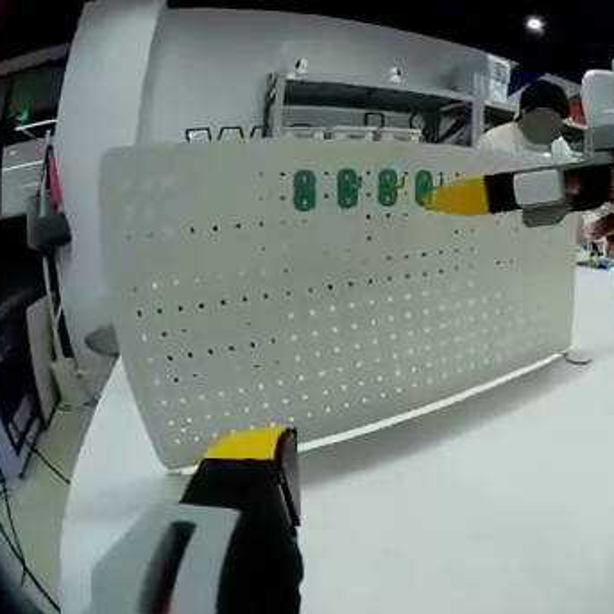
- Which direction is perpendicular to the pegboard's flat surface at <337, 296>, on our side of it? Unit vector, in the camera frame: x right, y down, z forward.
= [0.23, 0.24, -0.94]
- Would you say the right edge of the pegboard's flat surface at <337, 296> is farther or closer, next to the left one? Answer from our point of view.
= Farther.
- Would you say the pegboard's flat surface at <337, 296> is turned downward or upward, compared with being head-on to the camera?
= Down.
